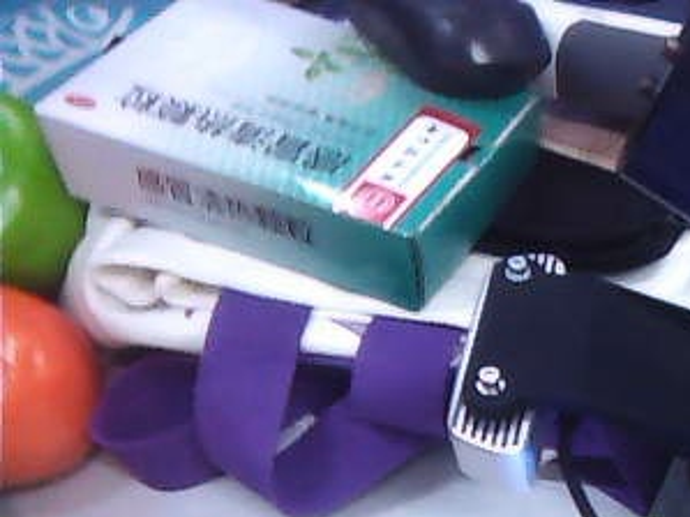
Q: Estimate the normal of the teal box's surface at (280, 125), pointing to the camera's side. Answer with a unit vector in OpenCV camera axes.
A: [-0.12, -0.75, -0.65]
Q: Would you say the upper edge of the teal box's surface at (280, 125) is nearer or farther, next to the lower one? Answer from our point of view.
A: Farther
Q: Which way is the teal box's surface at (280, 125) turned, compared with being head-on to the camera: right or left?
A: Left
